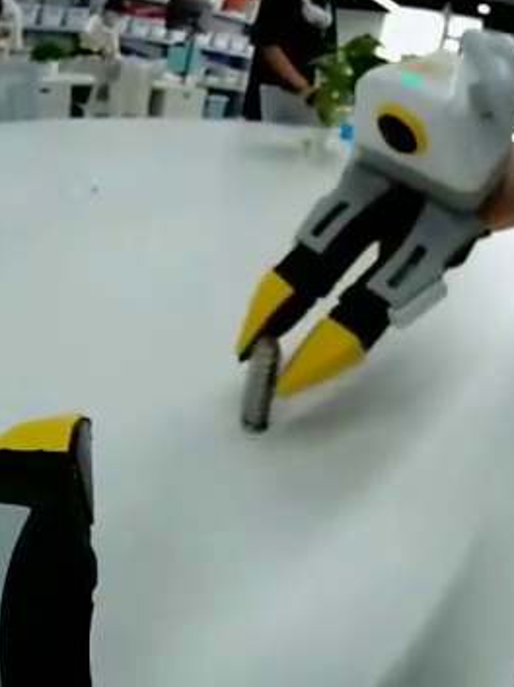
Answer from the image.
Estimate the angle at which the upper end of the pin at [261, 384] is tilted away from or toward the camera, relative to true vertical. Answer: 4° away
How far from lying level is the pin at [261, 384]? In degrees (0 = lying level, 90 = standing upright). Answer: 85°
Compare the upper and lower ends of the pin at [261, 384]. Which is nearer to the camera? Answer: Upper
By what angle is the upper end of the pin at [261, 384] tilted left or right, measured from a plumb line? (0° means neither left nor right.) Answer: 2° right
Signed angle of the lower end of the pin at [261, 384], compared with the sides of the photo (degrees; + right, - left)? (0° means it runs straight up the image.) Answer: -13
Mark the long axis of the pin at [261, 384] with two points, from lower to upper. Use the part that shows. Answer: [250, 431] and [272, 337]
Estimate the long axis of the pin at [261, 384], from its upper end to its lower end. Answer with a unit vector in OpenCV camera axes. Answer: x=-0.18, y=0.82, z=0.54
